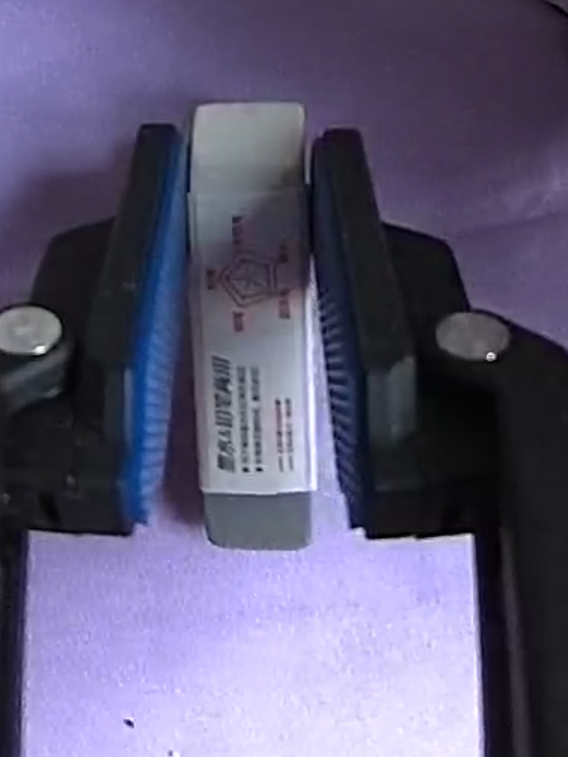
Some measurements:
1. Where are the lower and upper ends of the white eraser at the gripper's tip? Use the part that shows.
(256, 551) and (251, 102)
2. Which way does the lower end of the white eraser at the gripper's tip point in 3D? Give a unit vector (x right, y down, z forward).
(0.01, 0.99, 0.12)
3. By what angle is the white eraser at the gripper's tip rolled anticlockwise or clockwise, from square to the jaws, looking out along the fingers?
anticlockwise by 1 degree
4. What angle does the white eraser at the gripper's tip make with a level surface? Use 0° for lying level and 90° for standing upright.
6 degrees
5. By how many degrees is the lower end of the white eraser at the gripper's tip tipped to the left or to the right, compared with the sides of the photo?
right by 1 degree
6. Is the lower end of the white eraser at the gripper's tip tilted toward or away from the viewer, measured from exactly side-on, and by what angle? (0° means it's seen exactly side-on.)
away by 4 degrees
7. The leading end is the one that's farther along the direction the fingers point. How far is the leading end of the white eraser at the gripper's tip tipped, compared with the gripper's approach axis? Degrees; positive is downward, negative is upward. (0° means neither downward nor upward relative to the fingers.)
-54
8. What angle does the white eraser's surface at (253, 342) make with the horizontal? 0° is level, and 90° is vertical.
6 degrees
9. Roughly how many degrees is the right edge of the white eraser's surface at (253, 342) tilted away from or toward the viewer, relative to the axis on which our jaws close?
away by 2 degrees
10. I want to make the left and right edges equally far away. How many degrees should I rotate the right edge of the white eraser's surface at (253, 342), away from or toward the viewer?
turn it toward the viewer by 2 degrees
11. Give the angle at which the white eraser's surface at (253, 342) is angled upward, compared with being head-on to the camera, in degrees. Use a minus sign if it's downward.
-5
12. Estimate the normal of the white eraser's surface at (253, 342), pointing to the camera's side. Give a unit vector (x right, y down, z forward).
(0.07, 0.12, -0.99)
